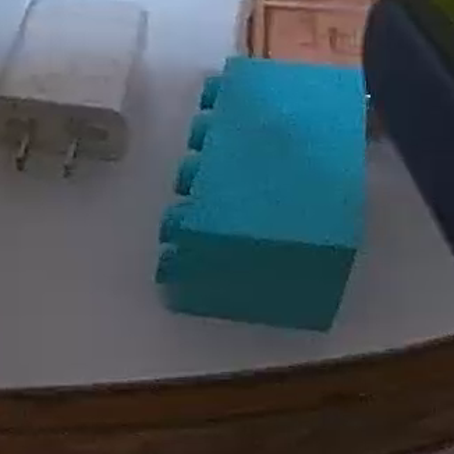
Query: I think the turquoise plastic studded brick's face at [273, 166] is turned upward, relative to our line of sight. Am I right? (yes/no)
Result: yes
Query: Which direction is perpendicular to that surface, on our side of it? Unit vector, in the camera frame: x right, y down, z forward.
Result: (0.08, -0.63, -0.78)
